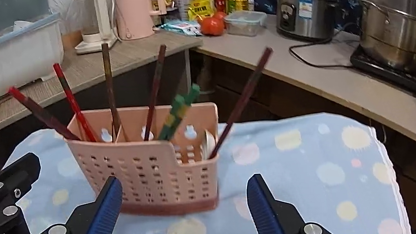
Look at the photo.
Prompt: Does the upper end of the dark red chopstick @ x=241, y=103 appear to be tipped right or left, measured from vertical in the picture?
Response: Right.

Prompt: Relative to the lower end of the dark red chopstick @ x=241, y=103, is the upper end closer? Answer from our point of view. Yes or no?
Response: Yes.

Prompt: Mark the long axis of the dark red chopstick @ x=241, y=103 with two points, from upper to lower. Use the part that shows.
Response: x=270, y=47 and x=210, y=159

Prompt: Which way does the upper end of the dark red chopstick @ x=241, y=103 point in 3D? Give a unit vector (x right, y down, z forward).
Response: x=0.39, y=-0.80, z=-0.46

